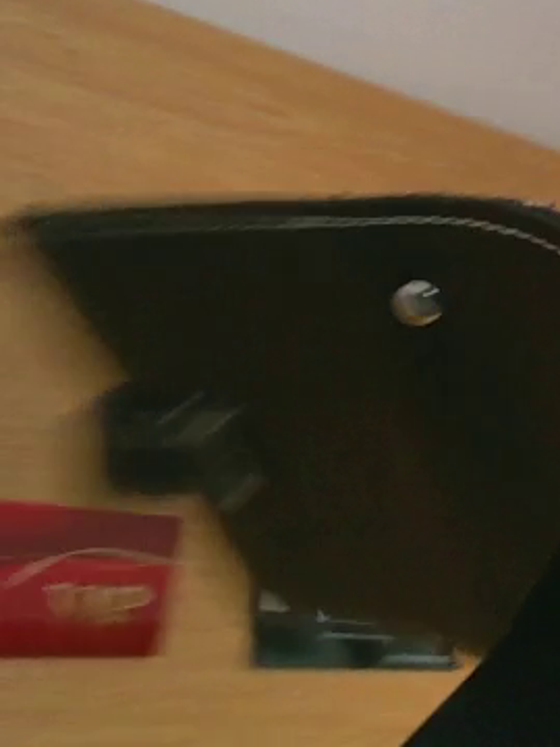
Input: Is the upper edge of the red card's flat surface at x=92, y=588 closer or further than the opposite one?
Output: Further.
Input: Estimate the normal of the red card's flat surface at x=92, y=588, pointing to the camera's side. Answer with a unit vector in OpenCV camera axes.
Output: (0.25, -0.56, -0.79)
